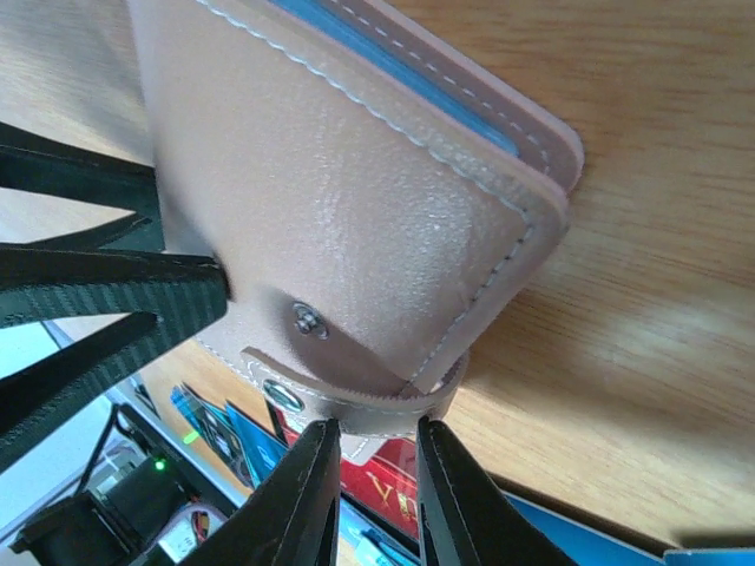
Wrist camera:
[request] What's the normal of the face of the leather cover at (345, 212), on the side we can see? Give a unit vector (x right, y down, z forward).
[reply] [-0.60, 0.55, -0.58]
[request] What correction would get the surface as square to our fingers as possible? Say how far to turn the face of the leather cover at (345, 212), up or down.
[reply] turn it up by 17°
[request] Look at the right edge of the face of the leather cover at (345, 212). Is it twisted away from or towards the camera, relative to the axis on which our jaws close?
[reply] towards the camera
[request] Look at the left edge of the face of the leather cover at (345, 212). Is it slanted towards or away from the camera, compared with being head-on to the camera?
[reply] away from the camera
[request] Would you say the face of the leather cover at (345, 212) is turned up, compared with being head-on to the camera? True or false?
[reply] false
